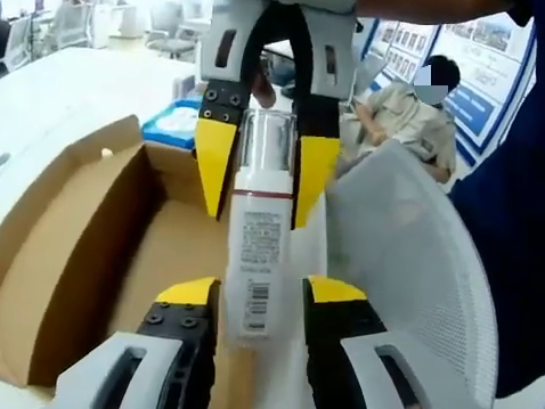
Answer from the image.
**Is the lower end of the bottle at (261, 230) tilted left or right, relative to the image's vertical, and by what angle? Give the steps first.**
Ends: lower (251, 347); upper (271, 110)
Result: left by 5 deg

